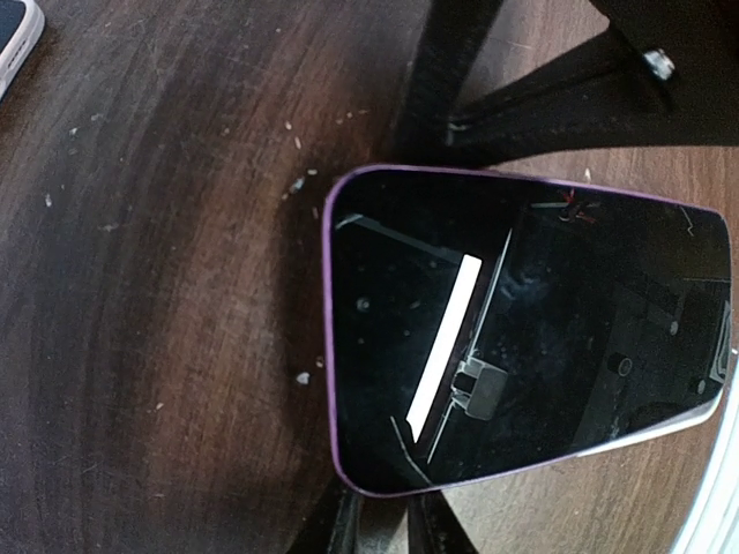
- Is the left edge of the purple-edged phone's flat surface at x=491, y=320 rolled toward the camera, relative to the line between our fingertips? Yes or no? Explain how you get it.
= Normal (right, down, forward): (0.15, -0.08, -0.99)
Line between the fingertips: (1.00, 0.00, -0.04)
Result: yes
